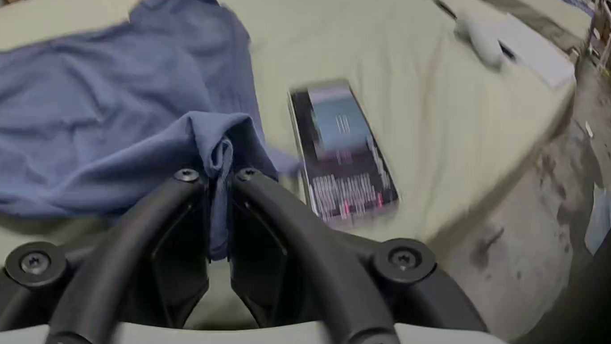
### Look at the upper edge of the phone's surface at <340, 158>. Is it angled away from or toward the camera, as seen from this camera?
Away.

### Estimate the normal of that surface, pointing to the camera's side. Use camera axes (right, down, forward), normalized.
x=0.07, y=-0.51, z=-0.86

